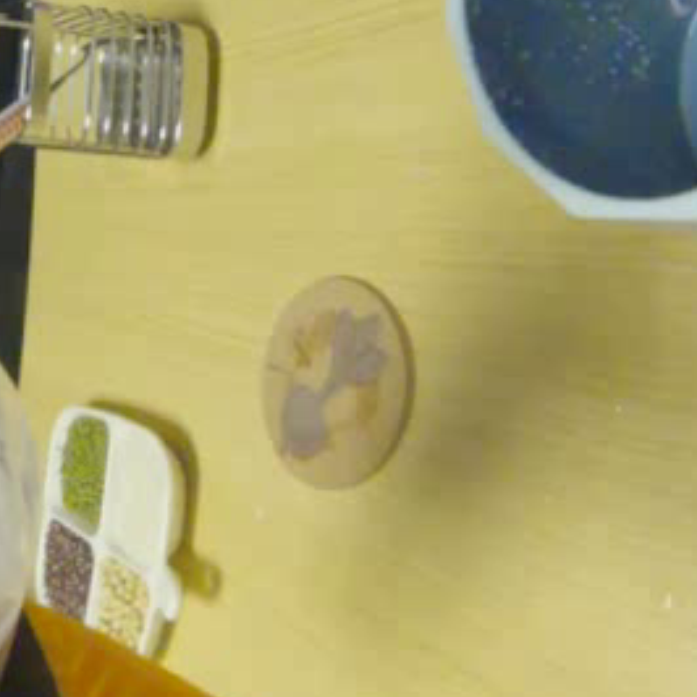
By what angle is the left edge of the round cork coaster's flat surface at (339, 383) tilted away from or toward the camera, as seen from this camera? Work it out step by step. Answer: Normal (right, down, forward): (-0.75, -0.02, -0.67)
Result: Away from the camera by 49°
